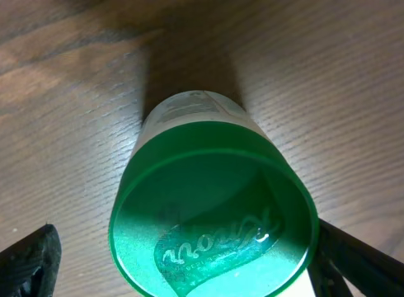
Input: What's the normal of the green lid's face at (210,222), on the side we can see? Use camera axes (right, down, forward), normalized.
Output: (0.07, 0.28, -0.96)
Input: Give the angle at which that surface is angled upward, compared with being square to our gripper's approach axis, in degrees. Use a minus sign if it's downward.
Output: 8
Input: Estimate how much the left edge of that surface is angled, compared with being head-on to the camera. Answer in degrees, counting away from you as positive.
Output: -6
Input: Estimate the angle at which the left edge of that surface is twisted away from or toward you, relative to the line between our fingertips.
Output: away by 1°
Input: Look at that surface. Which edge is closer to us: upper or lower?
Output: upper
